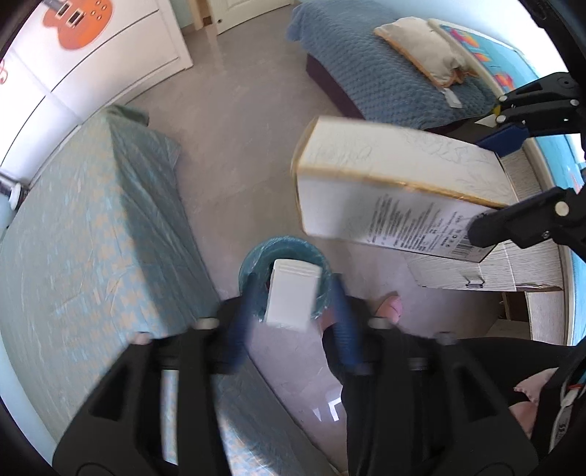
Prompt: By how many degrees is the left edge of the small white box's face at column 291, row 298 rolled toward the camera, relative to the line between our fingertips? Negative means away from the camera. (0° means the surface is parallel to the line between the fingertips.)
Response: -1

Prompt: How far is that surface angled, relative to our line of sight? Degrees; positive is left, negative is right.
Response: 1

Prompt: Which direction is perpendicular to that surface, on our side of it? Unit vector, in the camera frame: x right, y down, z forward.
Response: (-0.01, 0.03, -1.00)

